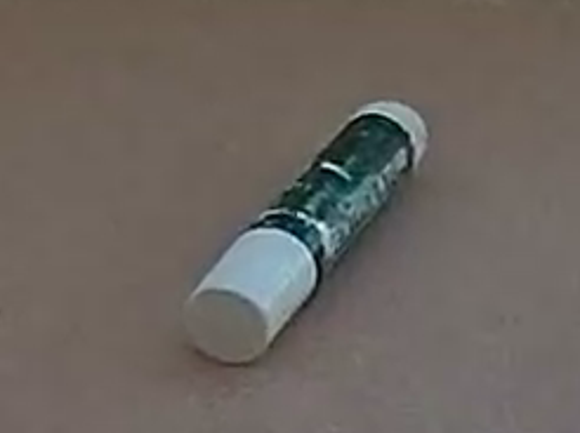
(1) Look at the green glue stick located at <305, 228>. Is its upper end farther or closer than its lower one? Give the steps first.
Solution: Ends: upper <414, 109>; lower <202, 351>
Axis, lower to upper (right, down, forward): x=0.43, y=-0.50, z=0.75
Result: farther
